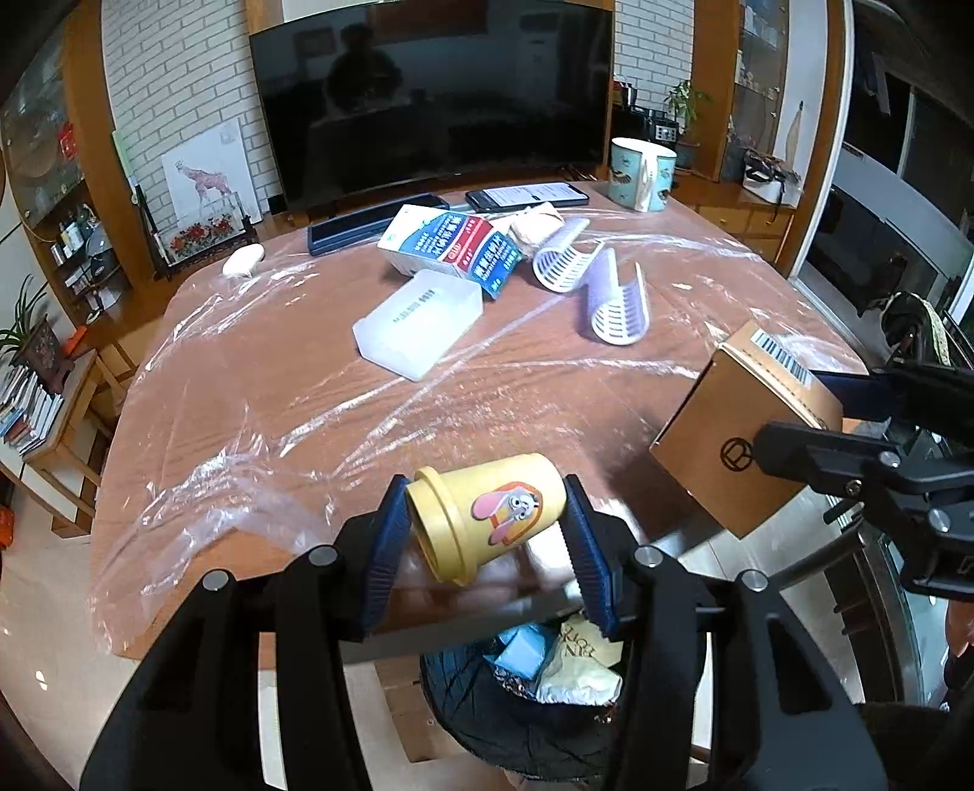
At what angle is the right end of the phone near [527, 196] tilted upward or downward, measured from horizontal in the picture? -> up by 4°
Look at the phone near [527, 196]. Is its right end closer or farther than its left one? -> farther
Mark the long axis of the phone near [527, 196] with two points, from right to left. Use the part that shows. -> [588, 193] and [466, 202]
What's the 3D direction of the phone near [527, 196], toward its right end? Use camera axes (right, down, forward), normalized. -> [0.97, -0.22, 0.14]
